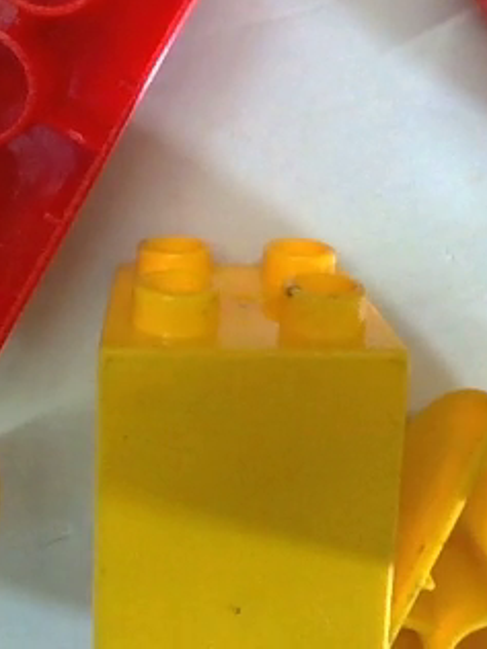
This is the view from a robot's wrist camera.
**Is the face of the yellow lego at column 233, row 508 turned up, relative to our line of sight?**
no

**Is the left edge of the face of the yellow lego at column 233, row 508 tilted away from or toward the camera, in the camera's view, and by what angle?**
6° toward

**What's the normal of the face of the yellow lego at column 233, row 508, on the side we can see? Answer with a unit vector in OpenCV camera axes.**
[0.10, 0.38, -0.92]

